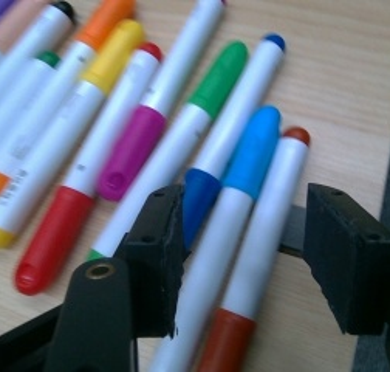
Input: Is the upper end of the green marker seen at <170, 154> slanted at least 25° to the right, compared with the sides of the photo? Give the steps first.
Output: Ends: upper <248, 48>; lower <92, 260>
Result: Yep.
